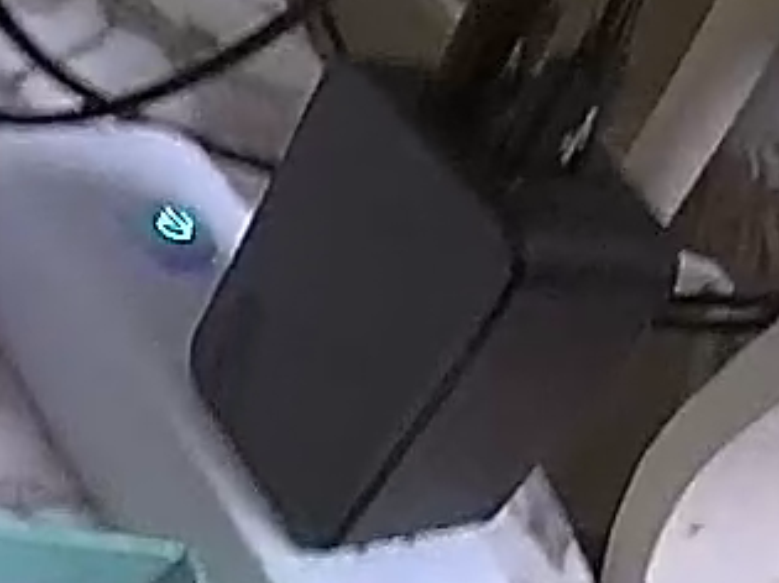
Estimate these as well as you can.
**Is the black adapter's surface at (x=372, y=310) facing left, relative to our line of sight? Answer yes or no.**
yes

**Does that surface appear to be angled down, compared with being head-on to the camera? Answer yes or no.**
yes

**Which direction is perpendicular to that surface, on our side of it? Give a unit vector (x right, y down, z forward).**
[-0.69, 0.10, -0.72]

